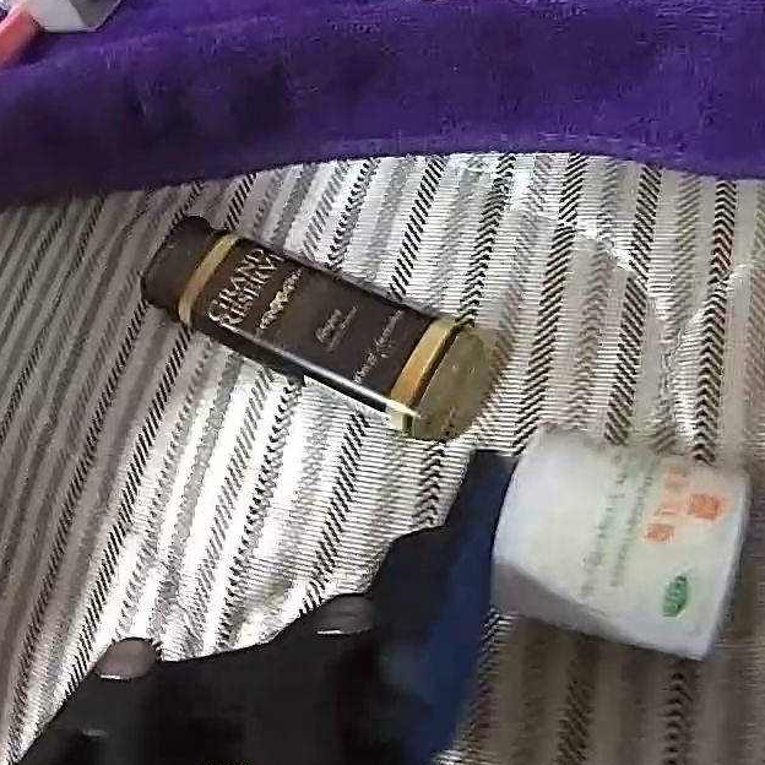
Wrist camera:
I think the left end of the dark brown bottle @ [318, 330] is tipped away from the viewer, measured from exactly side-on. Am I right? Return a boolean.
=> True
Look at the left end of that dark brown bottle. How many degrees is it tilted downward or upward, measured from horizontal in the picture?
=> Upward by 24°.
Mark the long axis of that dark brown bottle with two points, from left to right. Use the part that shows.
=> [152, 251] and [489, 402]
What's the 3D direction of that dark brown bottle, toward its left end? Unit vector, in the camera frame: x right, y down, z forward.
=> x=-0.83, y=-0.35, z=0.44
